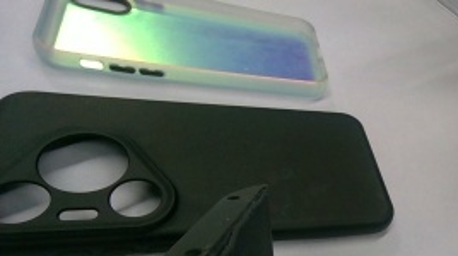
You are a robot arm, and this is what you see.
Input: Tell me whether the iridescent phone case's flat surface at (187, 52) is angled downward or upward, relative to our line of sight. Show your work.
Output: Normal (right, down, forward): [0.08, -0.71, -0.70]
Result: upward
